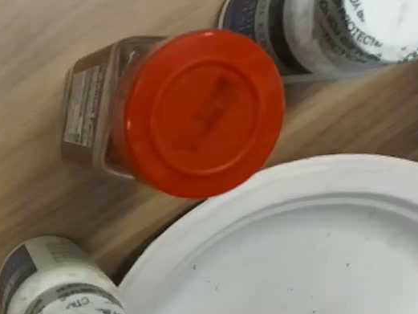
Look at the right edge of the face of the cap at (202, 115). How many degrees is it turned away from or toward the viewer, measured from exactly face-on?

away by 20°

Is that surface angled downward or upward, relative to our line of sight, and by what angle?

down by 1°

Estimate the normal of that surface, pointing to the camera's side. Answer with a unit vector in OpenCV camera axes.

(0.35, 0.09, -0.93)

